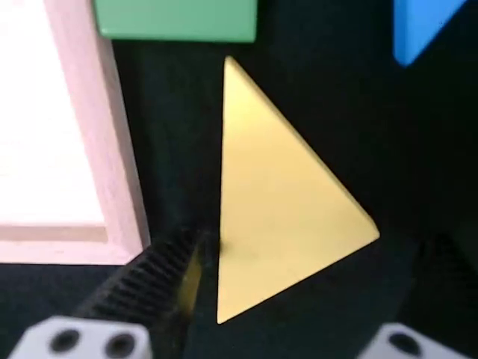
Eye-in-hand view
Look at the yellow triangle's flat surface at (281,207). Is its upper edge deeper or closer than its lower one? Closer
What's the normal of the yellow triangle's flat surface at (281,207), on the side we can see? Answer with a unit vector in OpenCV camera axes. [-0.03, 0.55, -0.84]
